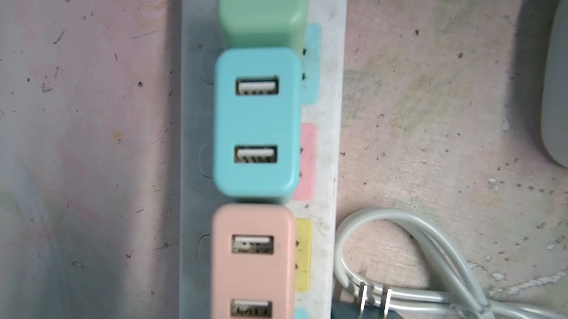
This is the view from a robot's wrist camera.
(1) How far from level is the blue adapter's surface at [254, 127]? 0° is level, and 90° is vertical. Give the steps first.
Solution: Normal (right, down, forward): [0.05, -0.21, -0.98]
Up: [0.04, -0.19, -0.98]
Result: 2°
